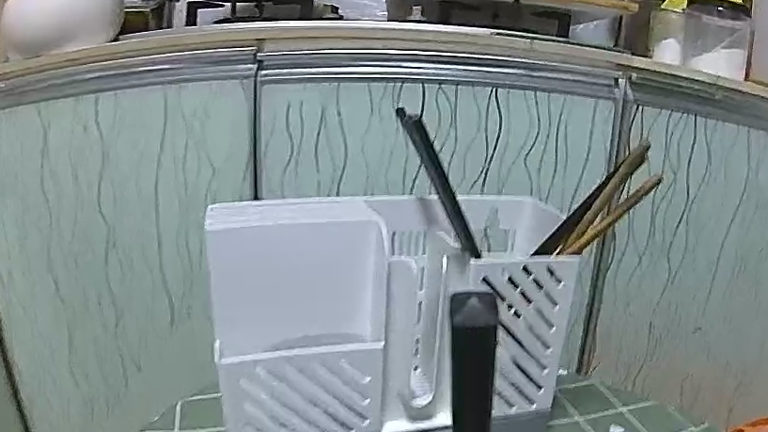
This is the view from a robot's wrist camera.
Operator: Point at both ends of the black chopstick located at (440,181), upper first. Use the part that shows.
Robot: (404,104) and (476,259)
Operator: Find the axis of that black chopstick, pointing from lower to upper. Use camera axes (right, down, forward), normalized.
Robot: x=-0.43, y=-0.81, z=-0.40
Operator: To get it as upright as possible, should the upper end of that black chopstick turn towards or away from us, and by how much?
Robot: Turn it 15 deg away from us.
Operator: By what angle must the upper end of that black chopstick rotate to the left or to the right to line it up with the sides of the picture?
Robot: Turn it 25 deg right.
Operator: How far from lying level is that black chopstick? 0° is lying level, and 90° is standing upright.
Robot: 59 deg.
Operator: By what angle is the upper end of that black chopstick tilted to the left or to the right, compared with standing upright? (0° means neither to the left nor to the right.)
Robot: 28 deg left.
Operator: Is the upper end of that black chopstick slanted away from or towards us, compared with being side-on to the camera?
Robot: Towards.
